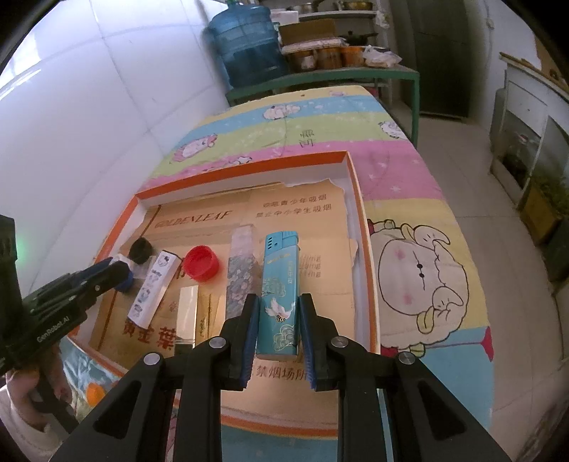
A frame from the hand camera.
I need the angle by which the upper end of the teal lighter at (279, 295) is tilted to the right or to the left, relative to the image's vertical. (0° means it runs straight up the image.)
1 deg right
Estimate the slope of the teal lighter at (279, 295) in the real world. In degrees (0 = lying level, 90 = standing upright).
3 deg
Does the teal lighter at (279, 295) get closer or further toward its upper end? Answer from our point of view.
further
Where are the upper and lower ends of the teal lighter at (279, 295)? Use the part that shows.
(281, 230) and (277, 360)
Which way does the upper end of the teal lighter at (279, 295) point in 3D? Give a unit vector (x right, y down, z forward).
(0.01, -0.79, 0.62)
